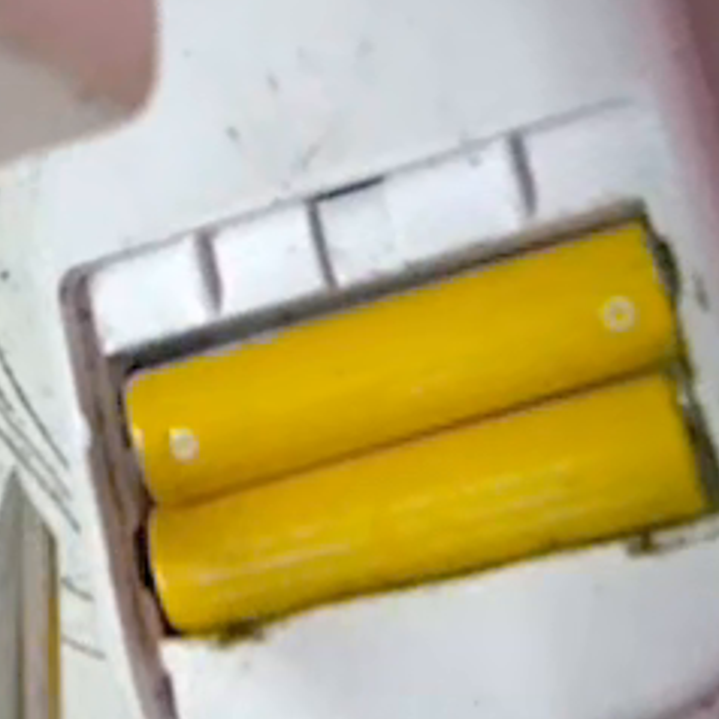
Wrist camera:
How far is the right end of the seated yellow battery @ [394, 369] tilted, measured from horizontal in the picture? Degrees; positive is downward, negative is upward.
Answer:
-18
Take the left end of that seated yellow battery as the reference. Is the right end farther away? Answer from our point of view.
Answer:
no
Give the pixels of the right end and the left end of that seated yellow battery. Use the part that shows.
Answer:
[669, 280] and [127, 456]
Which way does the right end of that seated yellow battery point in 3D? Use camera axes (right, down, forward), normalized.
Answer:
[0.94, -0.30, -0.16]
